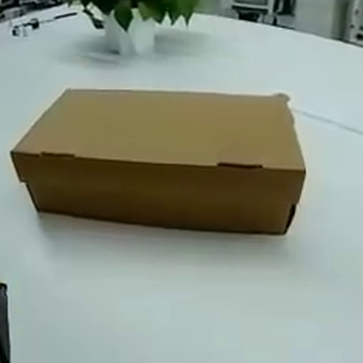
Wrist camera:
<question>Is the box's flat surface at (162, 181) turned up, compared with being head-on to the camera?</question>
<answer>Nope</answer>
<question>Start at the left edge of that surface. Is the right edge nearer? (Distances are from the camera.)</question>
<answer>Yep</answer>
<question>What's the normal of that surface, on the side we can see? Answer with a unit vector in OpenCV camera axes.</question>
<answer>[-0.14, 0.67, -0.73]</answer>
